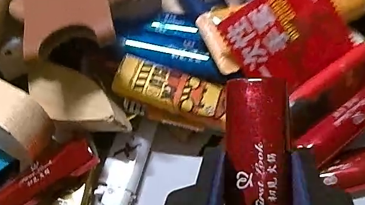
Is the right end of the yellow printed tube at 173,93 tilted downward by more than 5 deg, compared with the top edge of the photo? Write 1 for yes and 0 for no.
1

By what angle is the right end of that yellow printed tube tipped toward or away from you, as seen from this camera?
toward by 14 deg

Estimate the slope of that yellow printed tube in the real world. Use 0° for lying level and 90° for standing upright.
6 deg

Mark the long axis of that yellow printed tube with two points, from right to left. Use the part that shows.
230,114 and 116,70

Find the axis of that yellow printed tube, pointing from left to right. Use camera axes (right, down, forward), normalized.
(0.92, 0.34, -0.21)

